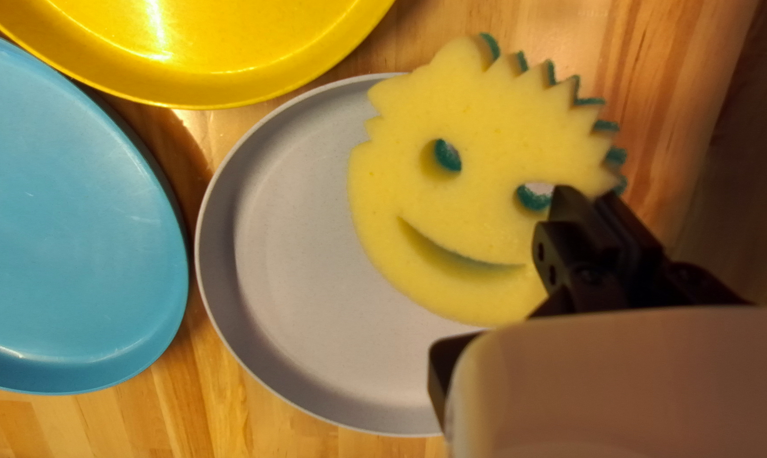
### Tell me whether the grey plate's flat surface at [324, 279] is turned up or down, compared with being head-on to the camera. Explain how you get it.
Normal (right, down, forward): x=-0.07, y=0.43, z=-0.90
Result: Down.

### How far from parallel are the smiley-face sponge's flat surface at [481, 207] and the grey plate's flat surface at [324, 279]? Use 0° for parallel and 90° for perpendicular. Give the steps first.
Normal (right, down, forward): x=-0.31, y=0.37, z=-0.87
Other normal: x=-0.07, y=0.43, z=-0.90
Result: 15 degrees.

